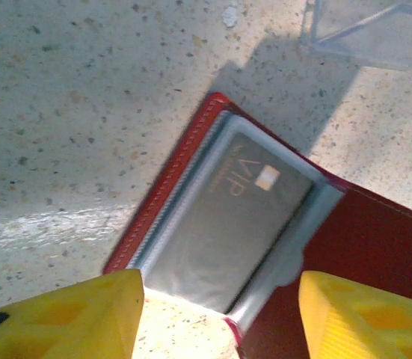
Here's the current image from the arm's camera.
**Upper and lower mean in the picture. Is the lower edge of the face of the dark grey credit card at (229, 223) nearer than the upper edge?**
no

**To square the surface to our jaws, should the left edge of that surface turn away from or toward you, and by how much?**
turn it away from me by 15°

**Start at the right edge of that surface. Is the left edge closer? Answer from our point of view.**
yes

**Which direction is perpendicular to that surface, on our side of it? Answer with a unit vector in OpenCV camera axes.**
x=0.20, y=0.44, z=-0.88

